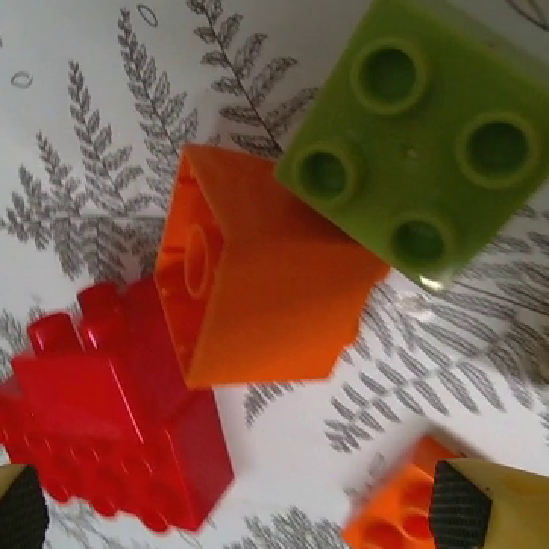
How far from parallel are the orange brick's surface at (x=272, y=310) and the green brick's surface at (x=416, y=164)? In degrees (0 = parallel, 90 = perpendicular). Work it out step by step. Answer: Normal (right, down, forward): (0.34, 0.61, -0.72)
Other normal: (-0.41, 0.33, -0.85)
Result: 48 deg
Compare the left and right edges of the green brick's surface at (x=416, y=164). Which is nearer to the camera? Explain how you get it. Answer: Normal (right, down, forward): (-0.41, 0.33, -0.85)
Result: Right
